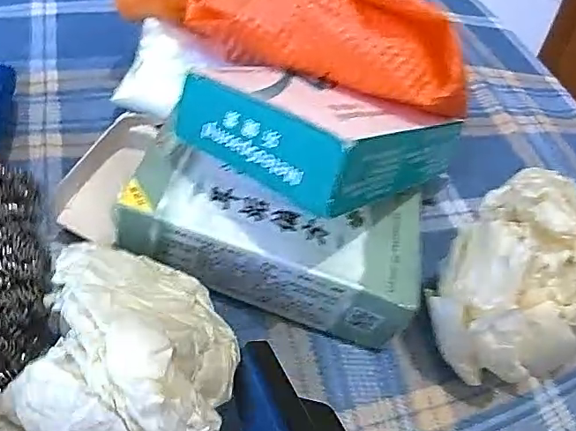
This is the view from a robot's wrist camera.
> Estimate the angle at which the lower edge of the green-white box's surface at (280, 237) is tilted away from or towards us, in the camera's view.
34 degrees towards.
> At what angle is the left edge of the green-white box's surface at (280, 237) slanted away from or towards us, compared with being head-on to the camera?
20 degrees towards.
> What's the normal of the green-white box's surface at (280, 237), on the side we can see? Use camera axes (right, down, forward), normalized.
x=0.29, y=-0.57, z=-0.77
